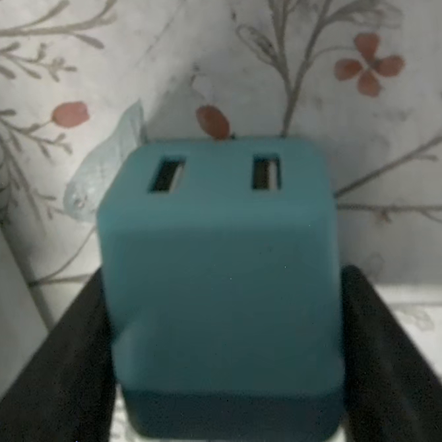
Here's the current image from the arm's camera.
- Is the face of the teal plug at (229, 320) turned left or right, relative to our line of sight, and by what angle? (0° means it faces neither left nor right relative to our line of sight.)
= Left by 5°.
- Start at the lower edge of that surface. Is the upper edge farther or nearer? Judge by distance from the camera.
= Nearer.
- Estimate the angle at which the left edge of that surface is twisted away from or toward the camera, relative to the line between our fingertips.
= Away by 4°.
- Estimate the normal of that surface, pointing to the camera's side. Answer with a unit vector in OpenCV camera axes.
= x=-0.08, y=0.50, z=-0.86
